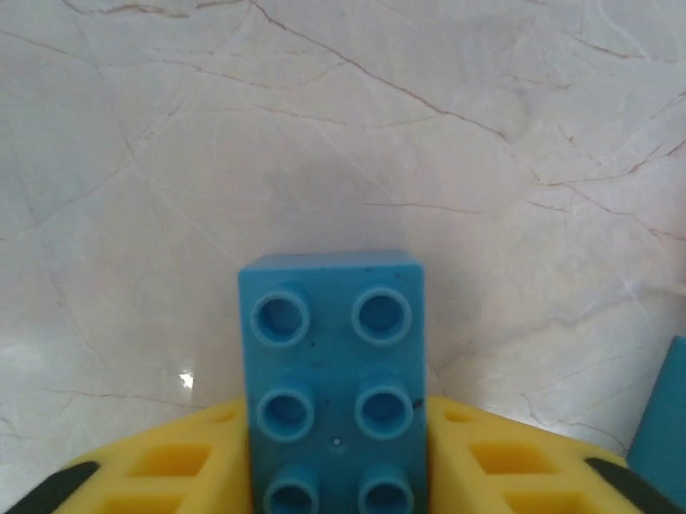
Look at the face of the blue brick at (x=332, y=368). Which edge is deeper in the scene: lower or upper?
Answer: lower
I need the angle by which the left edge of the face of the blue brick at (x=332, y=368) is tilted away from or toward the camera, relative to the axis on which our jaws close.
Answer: 0 deg
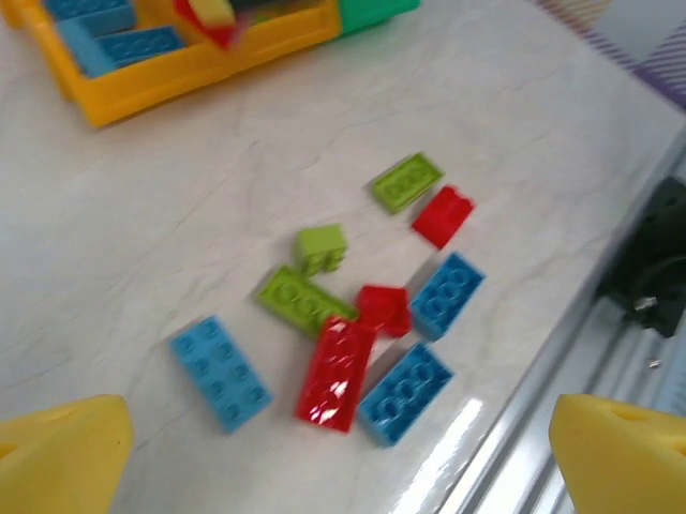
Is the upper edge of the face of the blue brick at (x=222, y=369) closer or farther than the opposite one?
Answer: farther
